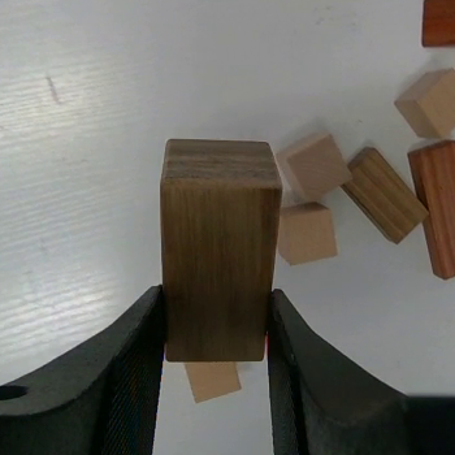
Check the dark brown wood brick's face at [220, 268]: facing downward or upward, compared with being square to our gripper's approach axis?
up
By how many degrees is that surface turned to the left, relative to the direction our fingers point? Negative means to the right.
-2
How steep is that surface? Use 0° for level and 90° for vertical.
19°
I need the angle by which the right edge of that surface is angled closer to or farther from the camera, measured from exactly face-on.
0°
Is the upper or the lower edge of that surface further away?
lower
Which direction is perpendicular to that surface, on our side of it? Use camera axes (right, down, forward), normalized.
(0.01, 0.47, -0.88)
